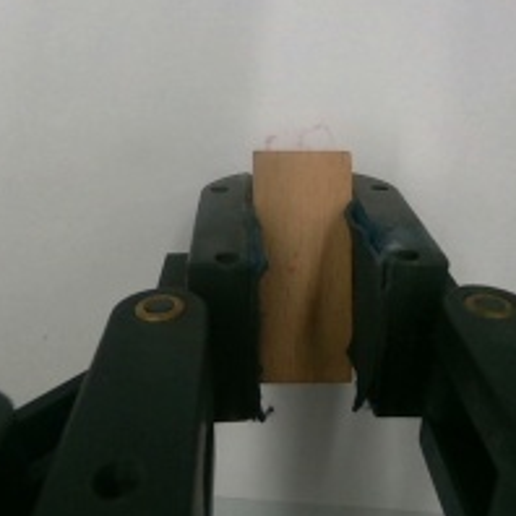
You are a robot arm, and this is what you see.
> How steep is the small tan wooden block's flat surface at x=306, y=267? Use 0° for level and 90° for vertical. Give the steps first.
Normal (right, down, forward): [-0.02, 0.08, -1.00]
Up: [-0.01, -0.01, -1.00]
Result: 5 deg
